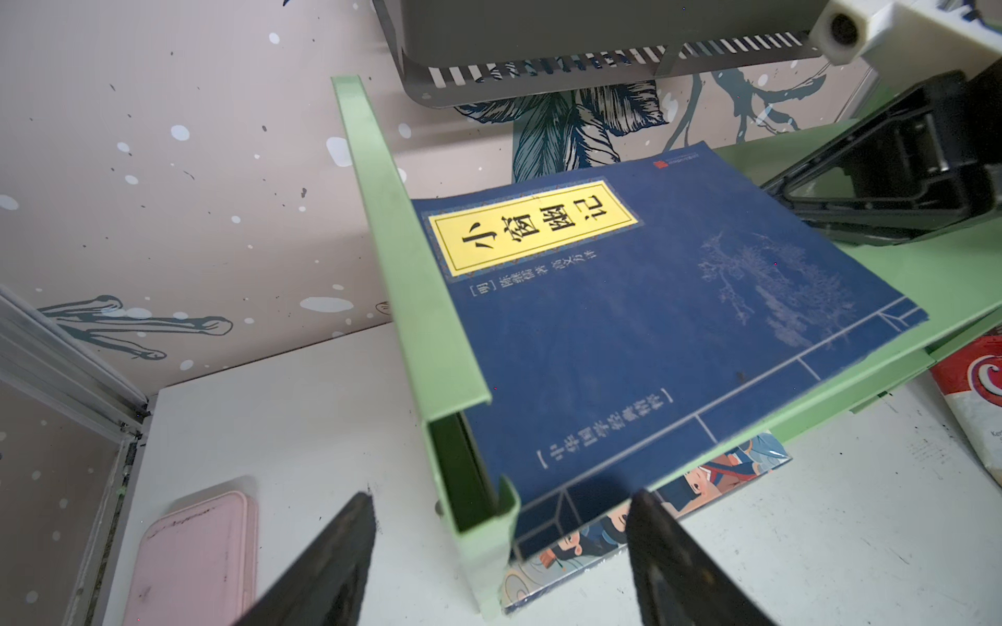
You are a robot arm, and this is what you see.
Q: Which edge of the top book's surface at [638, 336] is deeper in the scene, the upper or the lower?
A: the upper edge
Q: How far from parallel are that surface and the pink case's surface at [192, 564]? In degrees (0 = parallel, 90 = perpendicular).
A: 6 degrees
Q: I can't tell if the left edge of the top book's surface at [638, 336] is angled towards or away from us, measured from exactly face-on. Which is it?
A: towards us
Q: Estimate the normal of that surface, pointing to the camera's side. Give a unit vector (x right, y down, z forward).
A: x=0.08, y=-0.58, z=-0.81
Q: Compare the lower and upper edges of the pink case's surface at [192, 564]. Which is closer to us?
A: the lower edge
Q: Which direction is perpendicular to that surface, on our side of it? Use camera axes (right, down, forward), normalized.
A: x=0.04, y=-0.66, z=-0.75
